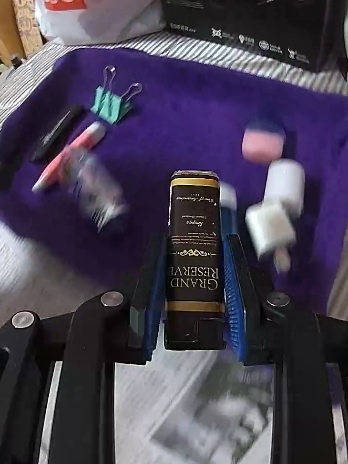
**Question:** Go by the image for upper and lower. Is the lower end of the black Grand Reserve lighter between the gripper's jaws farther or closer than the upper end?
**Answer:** closer

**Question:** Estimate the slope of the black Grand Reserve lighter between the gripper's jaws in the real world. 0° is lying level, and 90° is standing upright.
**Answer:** 1°

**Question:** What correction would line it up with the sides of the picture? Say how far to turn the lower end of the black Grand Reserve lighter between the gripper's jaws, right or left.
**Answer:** 0°

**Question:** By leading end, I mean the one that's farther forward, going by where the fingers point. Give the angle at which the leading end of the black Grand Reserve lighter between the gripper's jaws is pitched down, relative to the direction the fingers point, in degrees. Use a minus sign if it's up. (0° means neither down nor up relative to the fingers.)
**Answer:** -42

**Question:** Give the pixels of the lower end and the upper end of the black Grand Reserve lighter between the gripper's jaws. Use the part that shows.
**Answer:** (194, 350) and (193, 170)

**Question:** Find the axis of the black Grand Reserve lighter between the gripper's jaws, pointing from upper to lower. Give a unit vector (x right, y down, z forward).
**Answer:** [-0.03, 0.94, -0.35]

